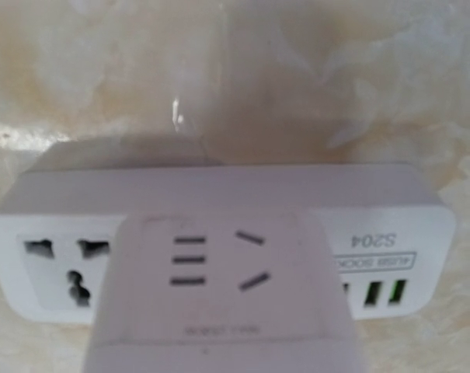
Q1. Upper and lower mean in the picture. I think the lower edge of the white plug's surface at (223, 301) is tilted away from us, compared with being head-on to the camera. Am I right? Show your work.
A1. Normal (right, down, forward): x=0.02, y=-0.85, z=-0.53
Result: No

